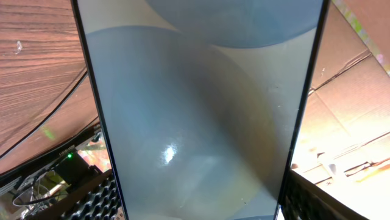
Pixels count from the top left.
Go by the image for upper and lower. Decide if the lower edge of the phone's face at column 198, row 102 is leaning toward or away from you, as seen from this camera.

Away from me

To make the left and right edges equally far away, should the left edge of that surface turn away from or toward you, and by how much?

Turn it 1° toward me

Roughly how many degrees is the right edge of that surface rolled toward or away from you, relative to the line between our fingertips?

1° toward me

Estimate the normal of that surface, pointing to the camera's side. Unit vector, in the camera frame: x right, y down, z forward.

x=-0.03, y=0.41, z=-0.91

